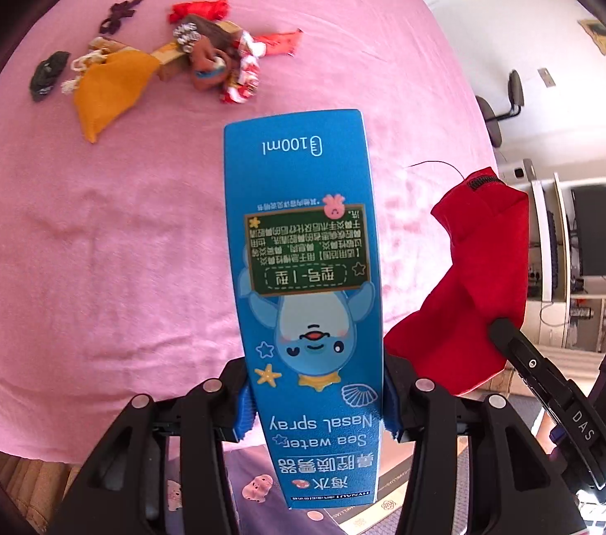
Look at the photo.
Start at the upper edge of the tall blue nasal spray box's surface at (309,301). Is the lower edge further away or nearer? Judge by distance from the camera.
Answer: further away
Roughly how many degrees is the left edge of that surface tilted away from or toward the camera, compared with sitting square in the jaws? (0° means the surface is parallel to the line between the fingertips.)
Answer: toward by 2°
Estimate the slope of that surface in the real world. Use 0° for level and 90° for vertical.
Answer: 27°
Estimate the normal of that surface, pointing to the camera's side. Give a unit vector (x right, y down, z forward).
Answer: x=-0.02, y=0.08, z=-1.00
